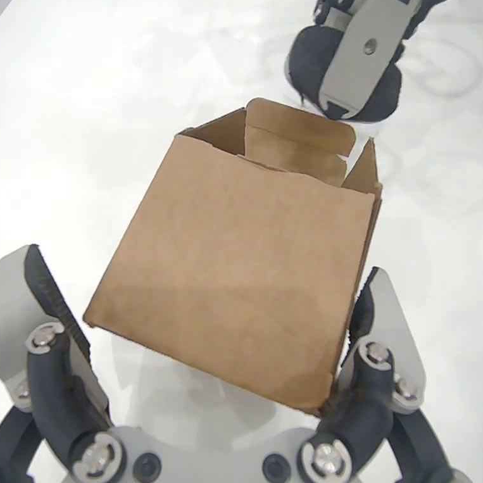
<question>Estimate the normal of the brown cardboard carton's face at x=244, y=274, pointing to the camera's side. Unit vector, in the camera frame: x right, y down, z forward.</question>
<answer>[0.03, -0.41, -0.91]</answer>
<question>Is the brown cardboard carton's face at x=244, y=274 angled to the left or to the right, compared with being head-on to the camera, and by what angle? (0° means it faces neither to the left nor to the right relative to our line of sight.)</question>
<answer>3 degrees right</answer>
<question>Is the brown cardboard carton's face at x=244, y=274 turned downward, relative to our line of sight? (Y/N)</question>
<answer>N</answer>
